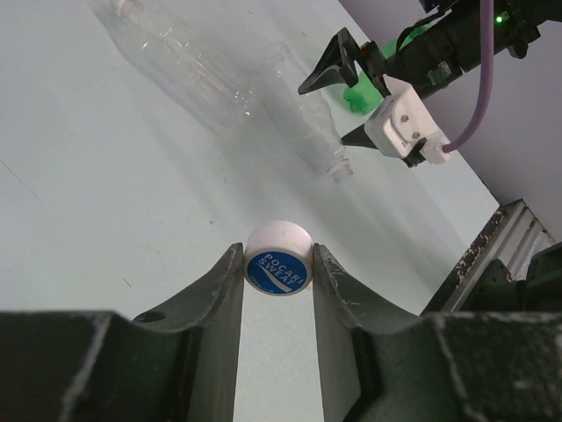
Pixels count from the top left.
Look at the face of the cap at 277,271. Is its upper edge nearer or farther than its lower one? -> Nearer.
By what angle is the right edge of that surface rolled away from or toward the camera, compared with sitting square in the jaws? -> 4 degrees toward the camera.
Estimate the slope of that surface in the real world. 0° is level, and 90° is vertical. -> 65 degrees.
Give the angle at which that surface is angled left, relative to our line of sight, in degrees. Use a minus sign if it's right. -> 7
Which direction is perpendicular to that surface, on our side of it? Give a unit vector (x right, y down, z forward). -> [-0.08, 0.54, -0.84]
